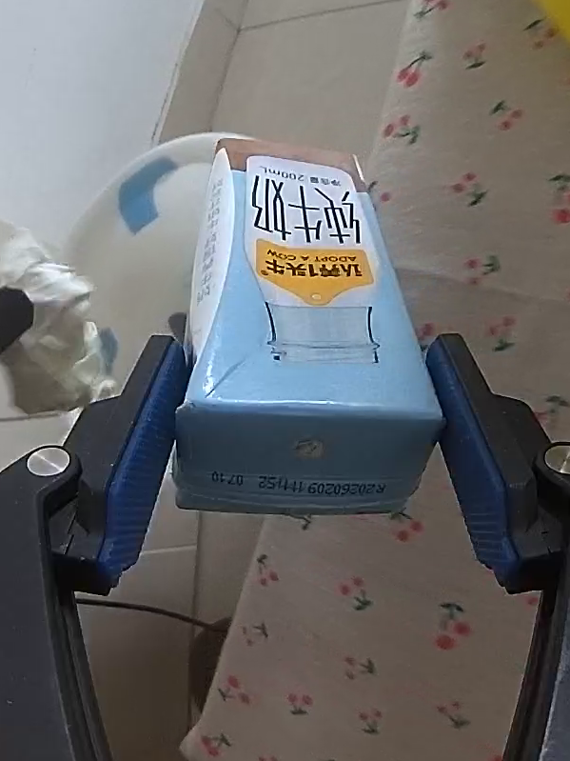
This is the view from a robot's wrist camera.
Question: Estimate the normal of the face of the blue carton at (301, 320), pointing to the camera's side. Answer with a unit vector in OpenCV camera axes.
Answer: (0.10, -0.68, -0.73)

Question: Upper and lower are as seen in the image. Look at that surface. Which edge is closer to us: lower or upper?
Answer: the lower edge

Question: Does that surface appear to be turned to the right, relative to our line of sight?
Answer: yes

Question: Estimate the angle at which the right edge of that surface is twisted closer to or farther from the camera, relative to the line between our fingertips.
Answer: farther from the camera by 7 deg

